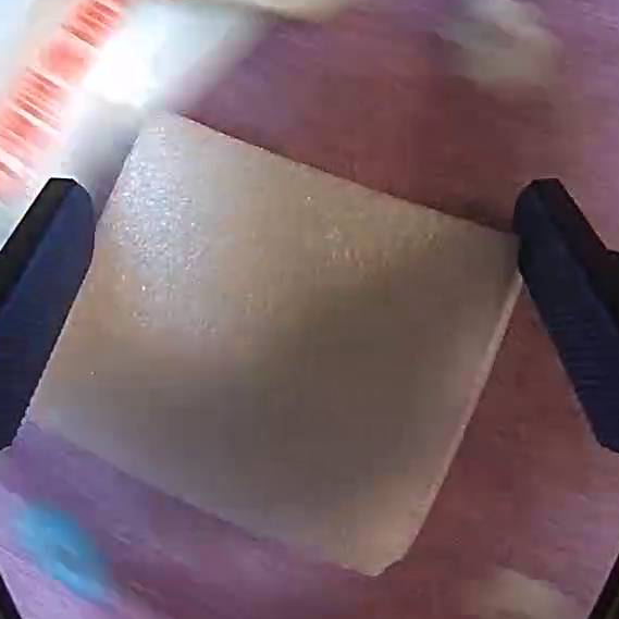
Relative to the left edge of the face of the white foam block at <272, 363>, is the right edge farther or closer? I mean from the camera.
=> Closer.
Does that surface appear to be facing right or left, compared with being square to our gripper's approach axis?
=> Left.
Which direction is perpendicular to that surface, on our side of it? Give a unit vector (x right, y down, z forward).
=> x=-0.17, y=0.00, z=-0.99
